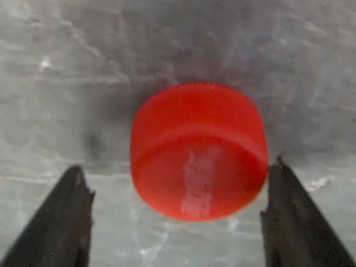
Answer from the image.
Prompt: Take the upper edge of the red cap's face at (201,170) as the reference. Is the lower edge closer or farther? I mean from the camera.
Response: farther

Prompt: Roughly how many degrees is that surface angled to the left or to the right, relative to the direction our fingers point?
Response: right by 2 degrees

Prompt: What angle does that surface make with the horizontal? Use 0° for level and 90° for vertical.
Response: 6 degrees

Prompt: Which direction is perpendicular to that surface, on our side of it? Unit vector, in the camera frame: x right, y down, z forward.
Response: x=0.04, y=0.71, z=-0.71

